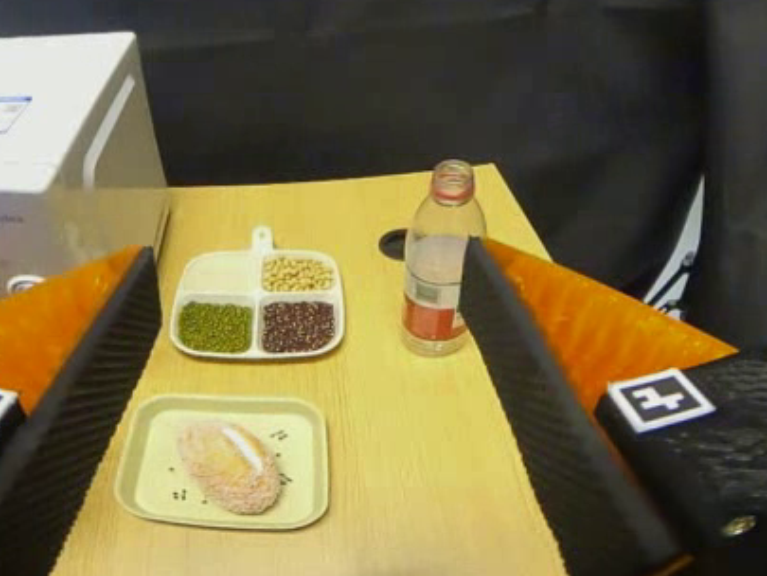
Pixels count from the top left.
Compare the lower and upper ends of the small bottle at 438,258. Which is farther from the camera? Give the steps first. Ends: upper 451,159; lower 421,354
Axis, lower to upper (right, down, forward): (0.05, -0.75, -0.66)
Result: Lower.
